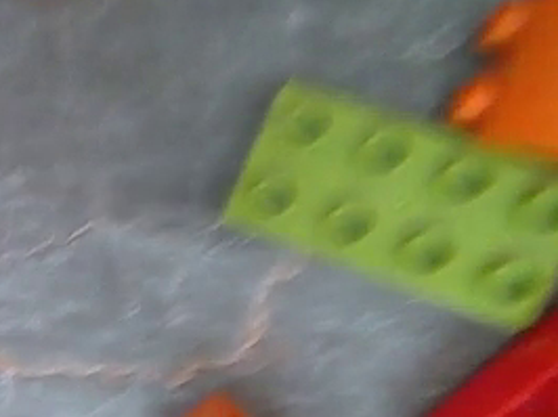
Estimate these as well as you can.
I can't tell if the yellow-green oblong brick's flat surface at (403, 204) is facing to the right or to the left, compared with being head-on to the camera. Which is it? right
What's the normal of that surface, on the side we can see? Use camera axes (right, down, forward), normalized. (0.10, 0.01, -0.99)
